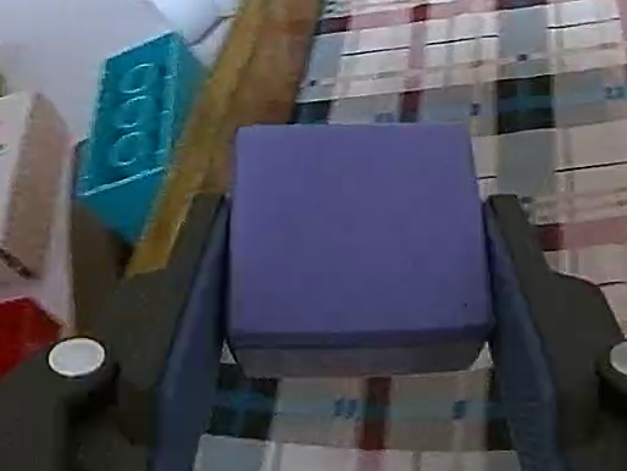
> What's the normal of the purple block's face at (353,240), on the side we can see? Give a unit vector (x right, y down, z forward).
[-0.02, -0.45, -0.89]
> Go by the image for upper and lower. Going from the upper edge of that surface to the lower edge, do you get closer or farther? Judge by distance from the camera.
closer
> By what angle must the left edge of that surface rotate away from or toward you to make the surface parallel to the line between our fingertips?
turn it 1° away from me
